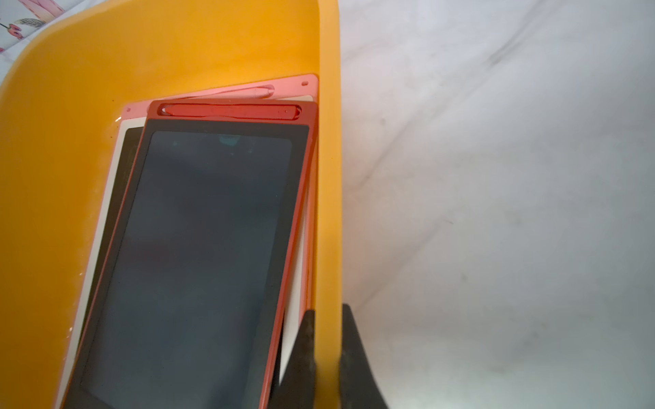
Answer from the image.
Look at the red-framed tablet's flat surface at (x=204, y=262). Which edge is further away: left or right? Left.
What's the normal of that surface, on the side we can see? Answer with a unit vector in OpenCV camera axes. (-0.20, -0.19, -0.96)
